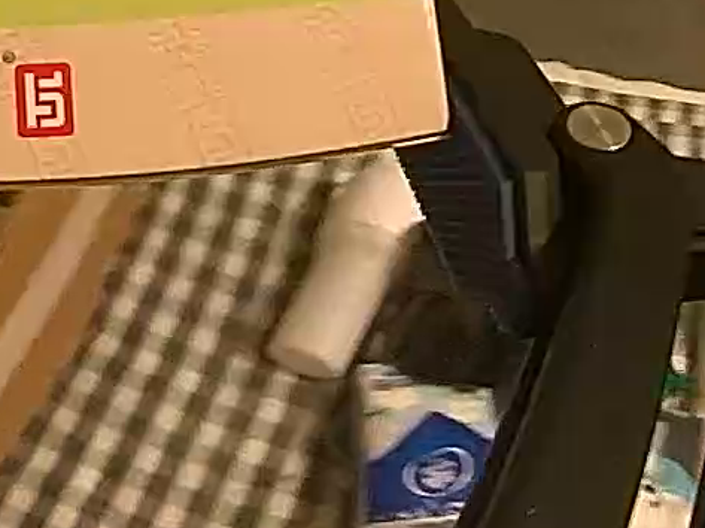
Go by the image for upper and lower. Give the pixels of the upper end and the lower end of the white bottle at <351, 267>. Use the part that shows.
<392, 155> and <305, 376>
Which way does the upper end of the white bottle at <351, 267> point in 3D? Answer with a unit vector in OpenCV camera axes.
[0.31, -0.91, 0.27]
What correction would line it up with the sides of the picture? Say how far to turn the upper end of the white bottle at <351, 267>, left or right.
Turn it 21° left.
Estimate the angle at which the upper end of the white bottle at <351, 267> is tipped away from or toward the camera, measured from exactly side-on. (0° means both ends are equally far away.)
16° away.
